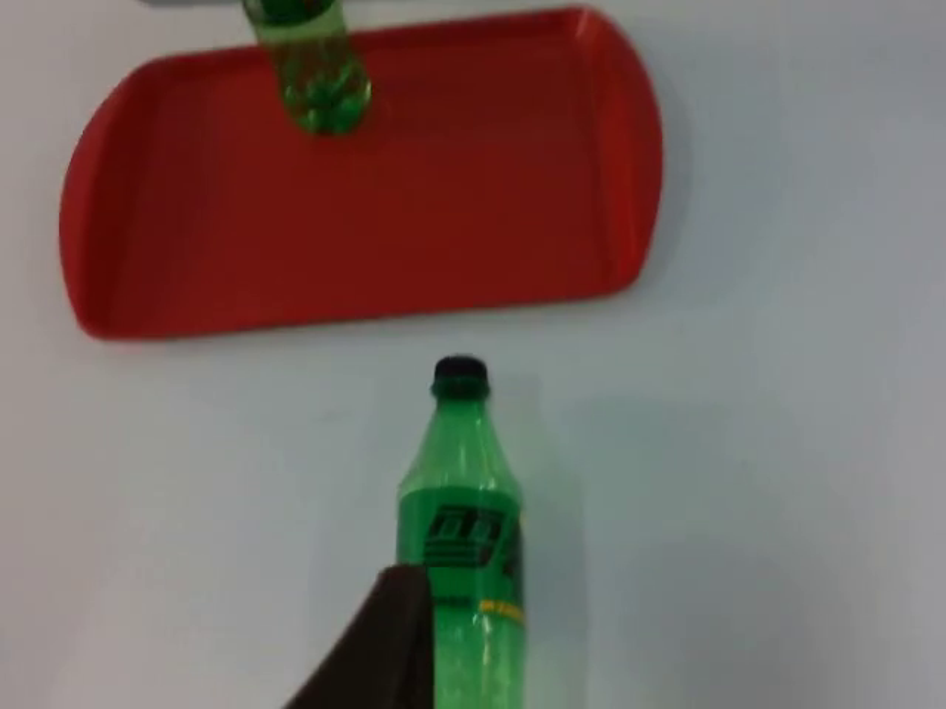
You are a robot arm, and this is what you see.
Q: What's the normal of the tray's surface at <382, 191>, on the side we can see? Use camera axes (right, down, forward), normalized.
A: [-0.13, -0.54, -0.83]
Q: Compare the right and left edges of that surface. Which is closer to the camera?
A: right
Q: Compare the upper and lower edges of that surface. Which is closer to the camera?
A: lower
